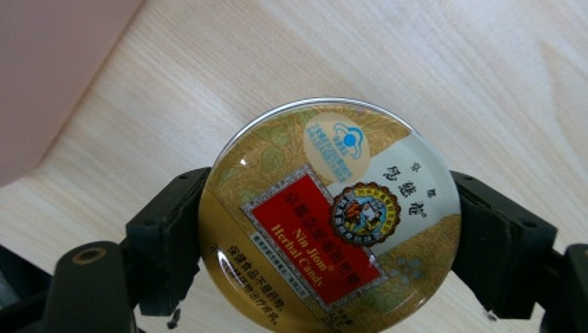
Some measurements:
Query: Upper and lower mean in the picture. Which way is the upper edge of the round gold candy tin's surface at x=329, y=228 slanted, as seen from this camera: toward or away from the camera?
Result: toward
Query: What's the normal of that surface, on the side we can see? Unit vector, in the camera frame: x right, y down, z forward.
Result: (-0.03, 0.21, -0.98)
